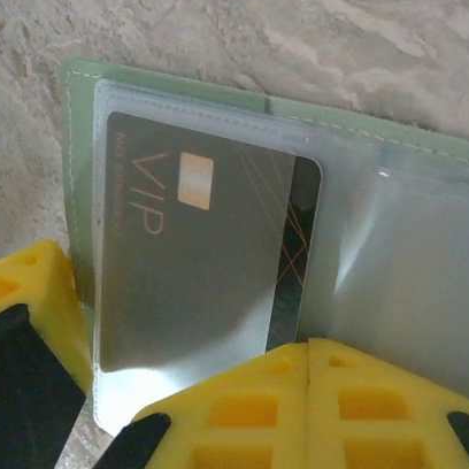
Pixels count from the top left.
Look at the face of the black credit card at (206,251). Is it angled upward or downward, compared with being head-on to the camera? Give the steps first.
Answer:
Normal (right, down, forward): (-0.58, 0.24, -0.78)
Result: down
